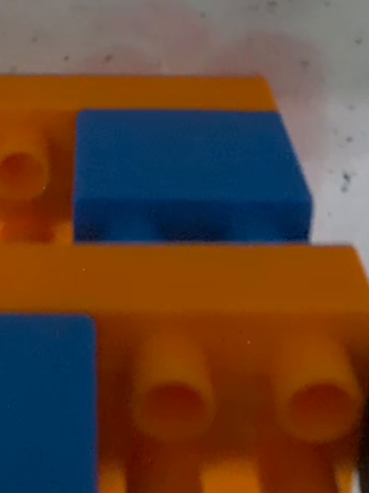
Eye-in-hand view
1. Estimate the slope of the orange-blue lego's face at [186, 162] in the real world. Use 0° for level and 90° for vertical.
86 degrees
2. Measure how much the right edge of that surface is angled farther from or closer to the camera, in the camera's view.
7 degrees farther
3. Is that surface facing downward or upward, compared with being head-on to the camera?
Up
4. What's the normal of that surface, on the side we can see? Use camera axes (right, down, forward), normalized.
(0.08, -0.70, -0.71)
